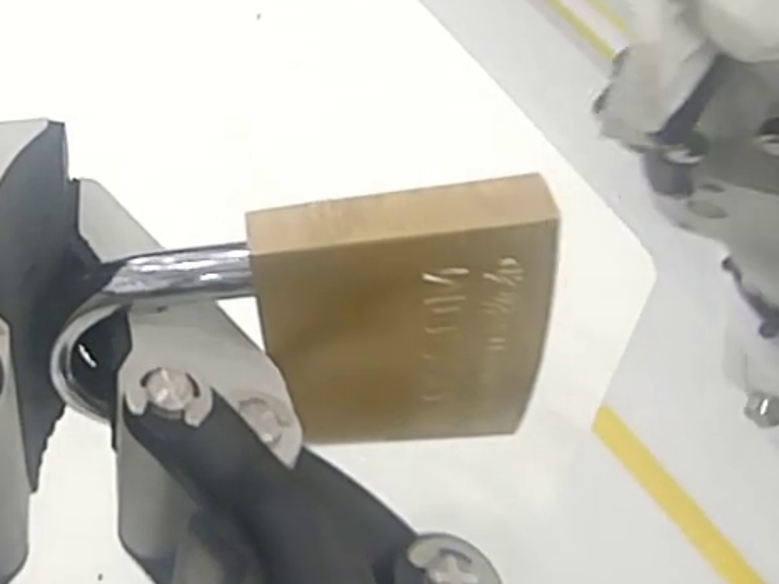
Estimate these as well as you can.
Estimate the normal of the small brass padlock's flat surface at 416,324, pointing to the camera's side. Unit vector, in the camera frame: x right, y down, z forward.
x=0.19, y=0.56, z=-0.80

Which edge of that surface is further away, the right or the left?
right

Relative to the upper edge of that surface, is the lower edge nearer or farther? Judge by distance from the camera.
farther

